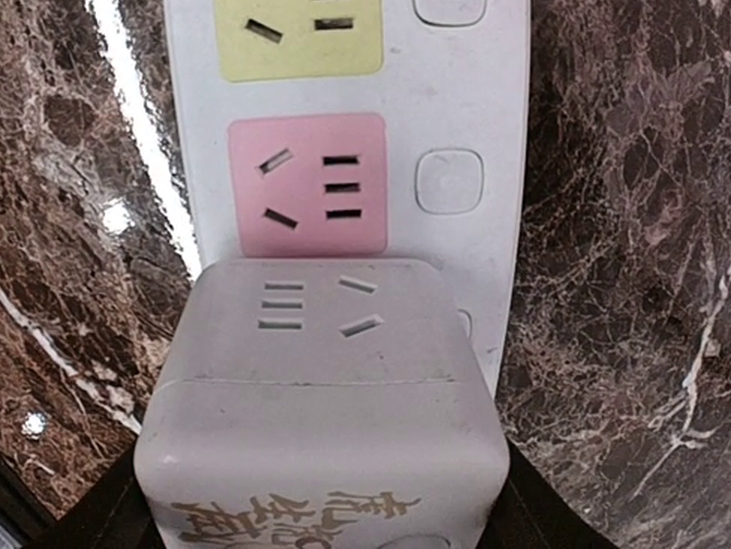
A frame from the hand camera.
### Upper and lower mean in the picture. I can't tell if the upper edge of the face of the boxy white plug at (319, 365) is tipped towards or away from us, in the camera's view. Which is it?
Away from us

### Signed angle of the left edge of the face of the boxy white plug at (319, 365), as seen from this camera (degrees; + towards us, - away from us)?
1

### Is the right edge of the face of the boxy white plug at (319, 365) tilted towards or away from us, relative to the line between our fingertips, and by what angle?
1 deg away from us

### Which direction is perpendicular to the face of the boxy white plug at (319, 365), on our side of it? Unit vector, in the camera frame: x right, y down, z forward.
[0.06, -0.84, -0.54]

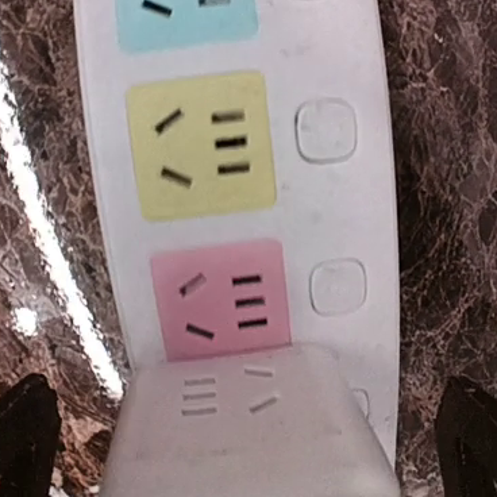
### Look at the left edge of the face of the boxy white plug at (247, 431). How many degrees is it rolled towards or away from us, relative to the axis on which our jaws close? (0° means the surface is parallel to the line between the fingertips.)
6 deg away from us

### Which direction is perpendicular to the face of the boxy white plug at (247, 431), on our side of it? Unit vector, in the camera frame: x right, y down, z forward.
[-0.11, -0.92, -0.37]

